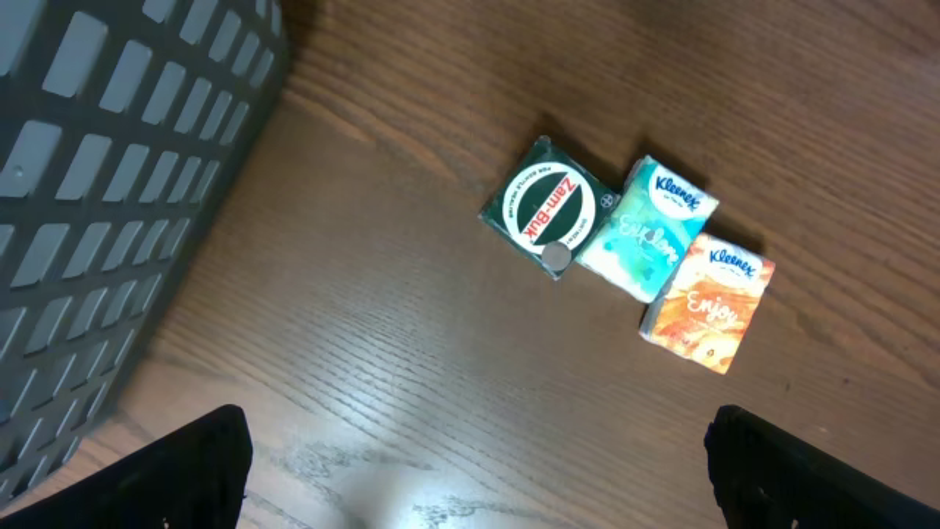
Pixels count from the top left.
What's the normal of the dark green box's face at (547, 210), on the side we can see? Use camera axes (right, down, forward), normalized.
[-0.02, 0.06, -1.00]

